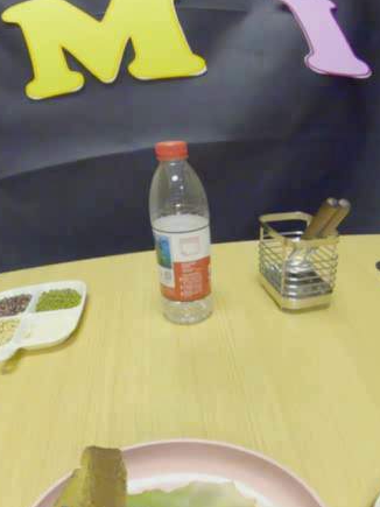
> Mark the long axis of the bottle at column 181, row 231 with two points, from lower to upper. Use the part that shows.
column 185, row 323 and column 172, row 141
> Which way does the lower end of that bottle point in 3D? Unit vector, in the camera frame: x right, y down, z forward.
[0.03, 0.96, 0.29]
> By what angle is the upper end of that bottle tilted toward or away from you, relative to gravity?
5° away from me
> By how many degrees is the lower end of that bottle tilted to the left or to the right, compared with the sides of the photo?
4° to the right
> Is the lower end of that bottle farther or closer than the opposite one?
Farther
